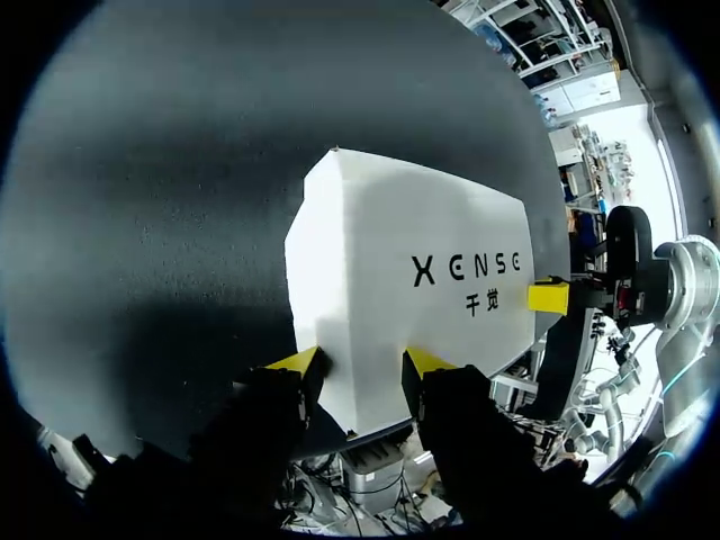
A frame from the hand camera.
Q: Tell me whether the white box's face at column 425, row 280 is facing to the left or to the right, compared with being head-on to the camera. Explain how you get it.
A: Normal (right, down, forward): (0.45, -0.01, -0.89)
Result: Right.
